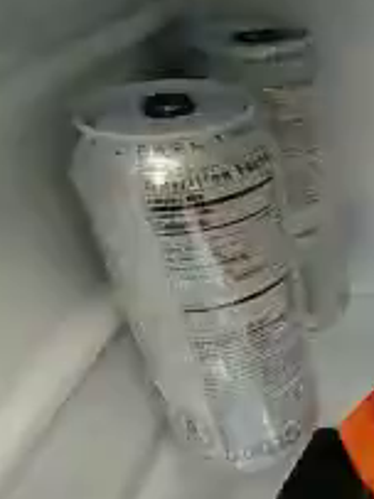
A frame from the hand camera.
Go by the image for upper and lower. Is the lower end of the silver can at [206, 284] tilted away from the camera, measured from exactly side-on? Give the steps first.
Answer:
Ends: lower [263, 469]; upper [144, 81]
Axis, upper to lower (right, down, forward): x=0.23, y=0.87, z=0.43
Result: yep
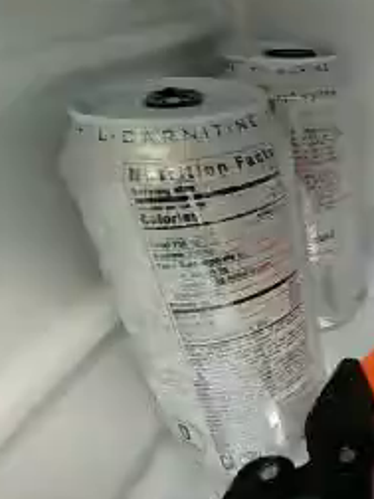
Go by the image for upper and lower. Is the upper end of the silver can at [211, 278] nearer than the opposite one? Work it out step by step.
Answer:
Ends: upper [167, 79]; lower [254, 466]
Axis, lower to upper (right, down, forward): x=-0.18, y=-0.88, z=-0.43
Result: yep
